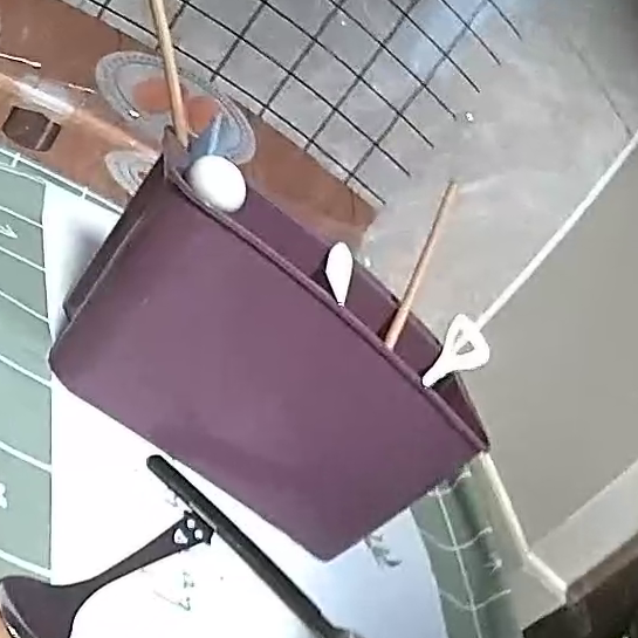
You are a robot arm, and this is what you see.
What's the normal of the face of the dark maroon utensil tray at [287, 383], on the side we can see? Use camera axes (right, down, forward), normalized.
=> x=0.14, y=0.51, z=-0.85
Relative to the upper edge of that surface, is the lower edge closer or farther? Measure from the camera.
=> Farther.
